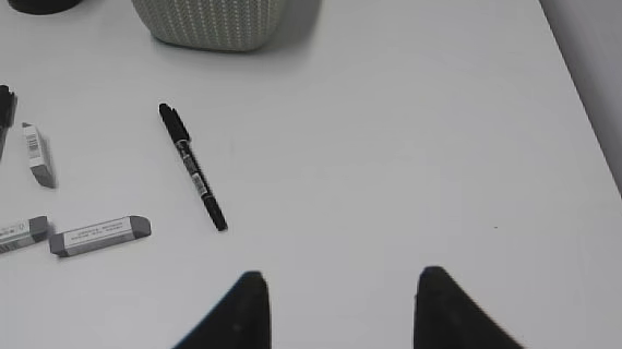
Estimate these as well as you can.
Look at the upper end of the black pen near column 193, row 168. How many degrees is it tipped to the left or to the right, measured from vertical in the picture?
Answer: 25 degrees to the left
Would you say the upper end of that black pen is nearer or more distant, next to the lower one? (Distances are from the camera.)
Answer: More distant
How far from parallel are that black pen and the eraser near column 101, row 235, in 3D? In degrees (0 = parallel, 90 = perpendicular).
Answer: 84 degrees
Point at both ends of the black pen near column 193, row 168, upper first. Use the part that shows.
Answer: column 163, row 103 and column 222, row 230
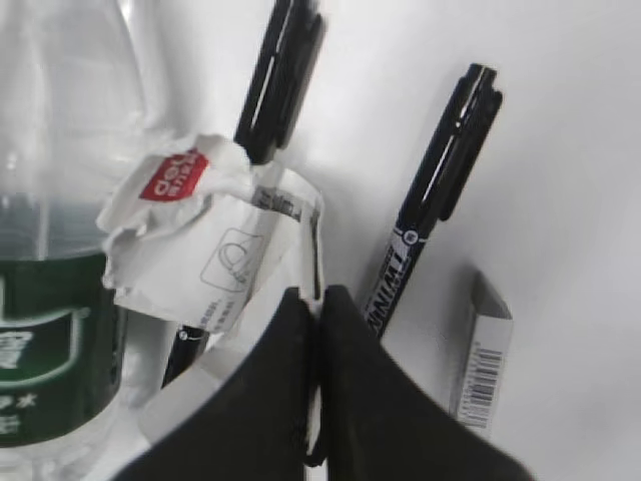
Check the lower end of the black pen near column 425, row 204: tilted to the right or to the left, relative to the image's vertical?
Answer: To the left
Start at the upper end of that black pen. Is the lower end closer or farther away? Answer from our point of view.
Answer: Farther away
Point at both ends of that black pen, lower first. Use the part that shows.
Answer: column 365, row 330 and column 492, row 69
